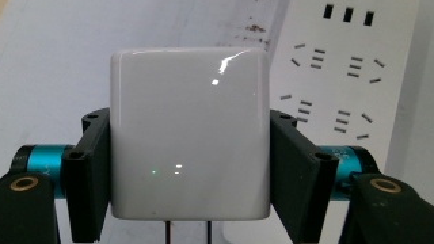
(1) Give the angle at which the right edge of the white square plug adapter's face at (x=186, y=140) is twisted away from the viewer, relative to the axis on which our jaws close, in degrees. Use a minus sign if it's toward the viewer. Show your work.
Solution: Normal (right, down, forward): [0.13, -0.01, -0.99]
Line between the fingertips: [0.98, 0.01, 0.19]
Result: -3
